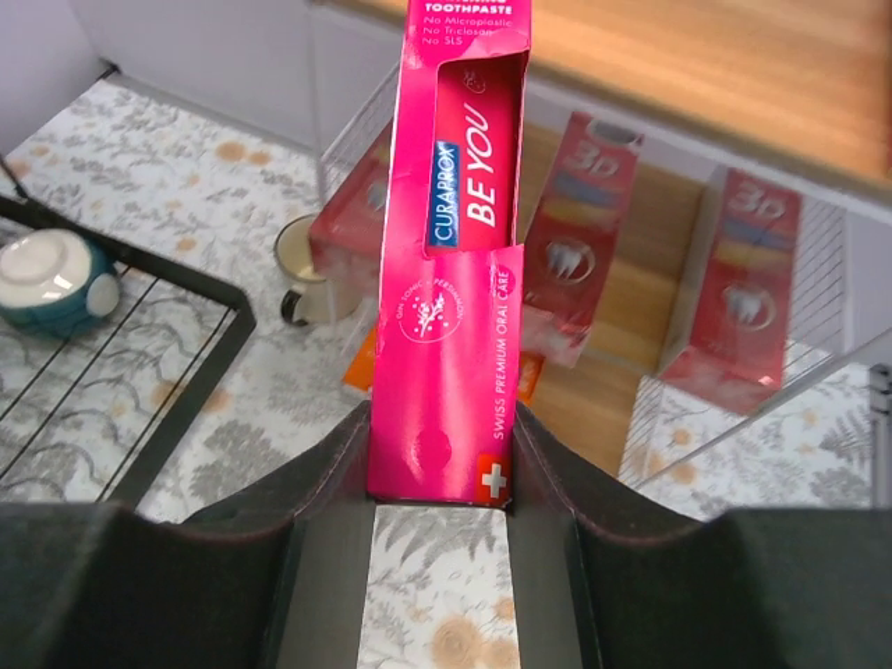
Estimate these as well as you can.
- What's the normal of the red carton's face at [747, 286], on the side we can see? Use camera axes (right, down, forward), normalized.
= (0.09, -0.51, -0.85)
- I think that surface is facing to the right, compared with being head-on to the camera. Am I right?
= Yes.
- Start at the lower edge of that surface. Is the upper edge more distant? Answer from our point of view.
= Yes.
